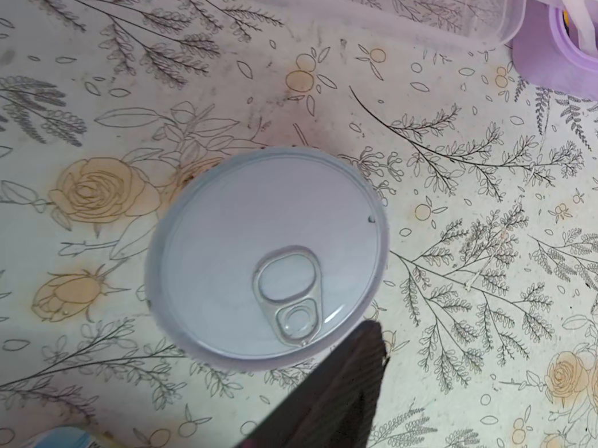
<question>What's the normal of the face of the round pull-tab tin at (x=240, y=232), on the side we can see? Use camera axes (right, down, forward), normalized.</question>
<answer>(-0.05, 0.09, -0.99)</answer>
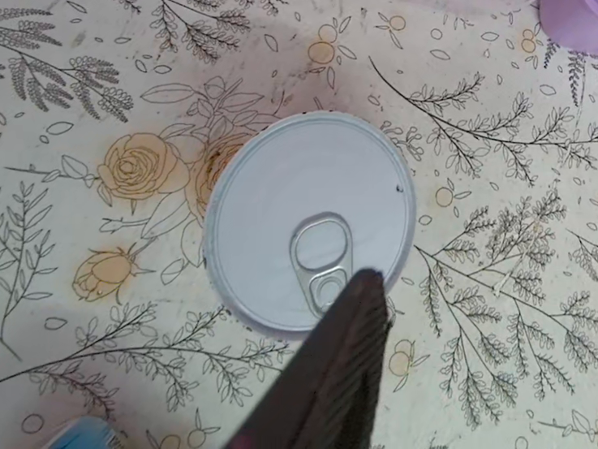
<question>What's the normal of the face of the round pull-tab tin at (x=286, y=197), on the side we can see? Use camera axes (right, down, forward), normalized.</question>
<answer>(0.02, 0.01, -1.00)</answer>
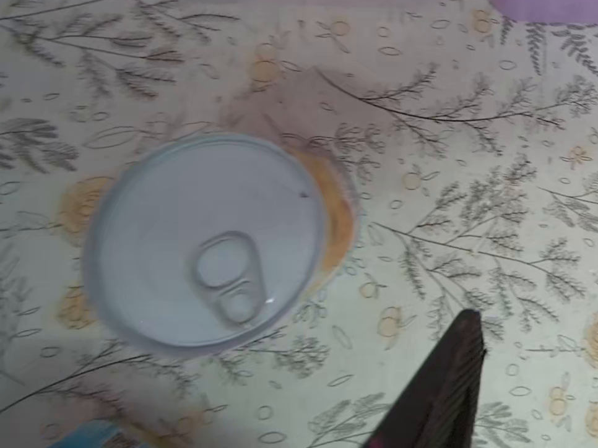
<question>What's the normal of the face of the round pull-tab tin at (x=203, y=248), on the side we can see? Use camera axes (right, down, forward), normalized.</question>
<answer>(-0.31, 0.08, -0.95)</answer>
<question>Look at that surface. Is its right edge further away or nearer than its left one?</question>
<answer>nearer</answer>
